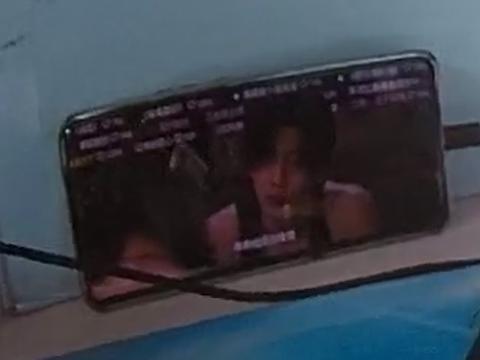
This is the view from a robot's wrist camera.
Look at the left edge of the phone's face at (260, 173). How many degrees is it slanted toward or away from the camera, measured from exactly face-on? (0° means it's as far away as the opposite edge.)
toward by 3 deg
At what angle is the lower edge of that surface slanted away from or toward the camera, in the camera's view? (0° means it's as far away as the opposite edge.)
away by 5 deg
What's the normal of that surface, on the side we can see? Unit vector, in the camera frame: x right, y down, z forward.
(0.04, 0.10, -0.99)
